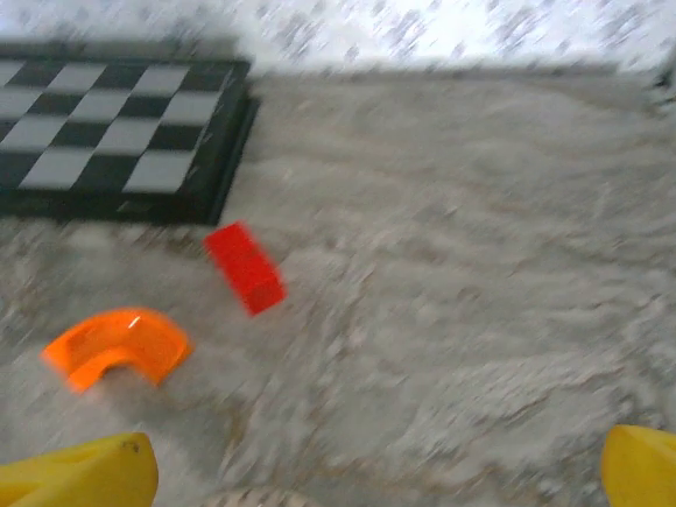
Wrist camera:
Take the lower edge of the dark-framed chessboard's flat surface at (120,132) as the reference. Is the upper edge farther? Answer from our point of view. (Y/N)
Y
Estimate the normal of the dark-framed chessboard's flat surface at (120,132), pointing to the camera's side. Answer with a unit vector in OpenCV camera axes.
(-0.07, -0.62, -0.78)
